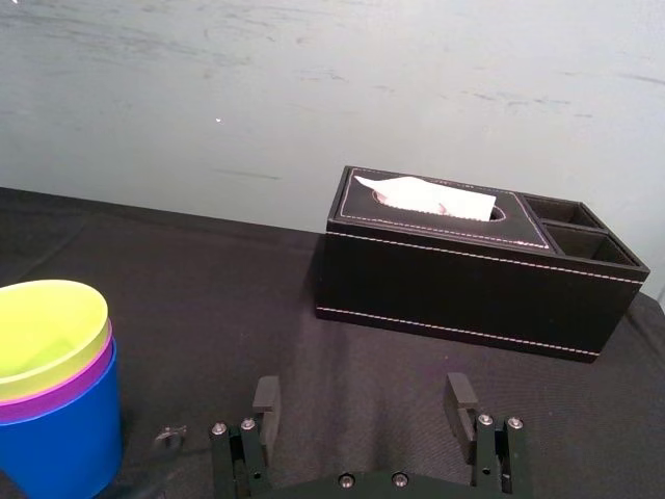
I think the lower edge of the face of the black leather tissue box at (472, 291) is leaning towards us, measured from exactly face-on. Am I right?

no

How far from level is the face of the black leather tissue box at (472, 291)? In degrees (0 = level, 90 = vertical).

89 deg

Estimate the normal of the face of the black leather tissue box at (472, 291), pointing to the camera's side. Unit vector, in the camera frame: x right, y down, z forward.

[-0.14, 0.51, -0.85]

